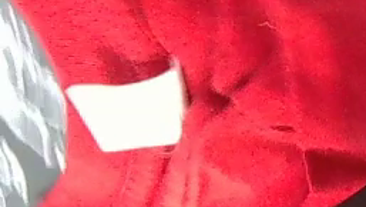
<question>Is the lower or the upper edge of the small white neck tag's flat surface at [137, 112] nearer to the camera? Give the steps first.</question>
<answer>Normal (right, down, forward): x=-0.23, y=0.62, z=-0.75
Result: upper</answer>
